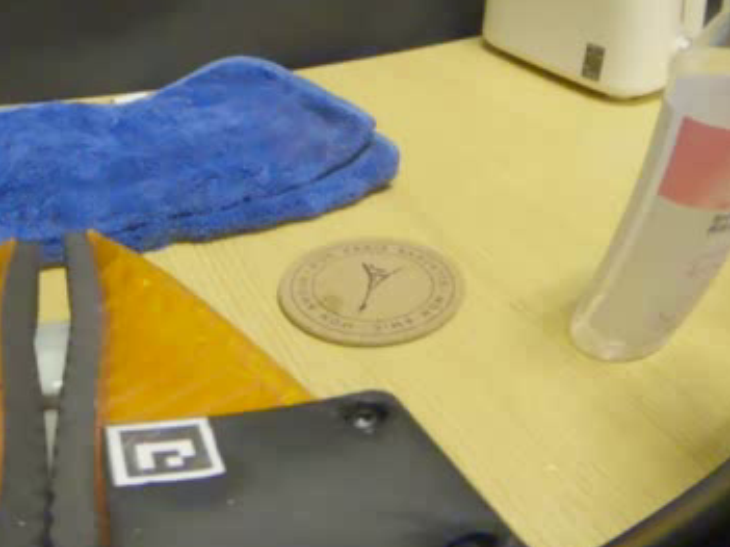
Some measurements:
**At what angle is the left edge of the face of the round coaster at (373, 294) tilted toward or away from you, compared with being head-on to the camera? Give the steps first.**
Normal (right, down, forward): (0.08, -0.75, -0.65)
Result: 8° toward

